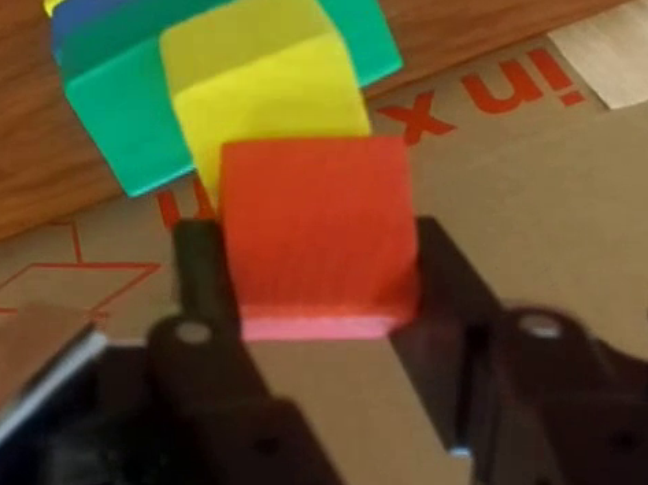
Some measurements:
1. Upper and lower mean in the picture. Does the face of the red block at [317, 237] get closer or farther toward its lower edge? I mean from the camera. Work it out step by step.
Normal (right, down, forward): x=0.08, y=-0.32, z=-0.94
Result: Closer
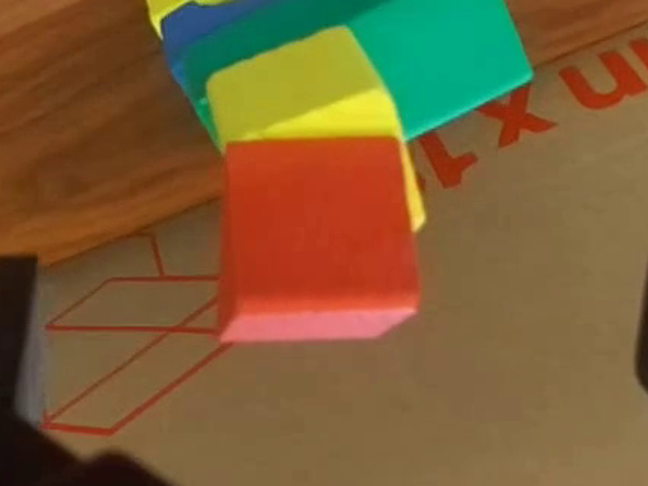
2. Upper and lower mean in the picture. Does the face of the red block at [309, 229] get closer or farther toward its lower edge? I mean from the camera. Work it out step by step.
Normal (right, down, forward): x=-0.01, y=-0.51, z=-0.86
Result: Closer
